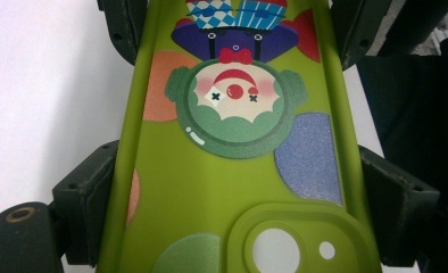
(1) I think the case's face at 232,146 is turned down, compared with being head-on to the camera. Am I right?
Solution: no
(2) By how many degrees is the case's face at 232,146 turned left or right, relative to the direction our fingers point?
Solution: 2 degrees left
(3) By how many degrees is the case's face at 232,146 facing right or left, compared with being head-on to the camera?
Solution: 4 degrees right
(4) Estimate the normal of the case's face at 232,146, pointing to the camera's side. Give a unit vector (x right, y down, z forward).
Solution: [0.03, -0.40, -0.92]
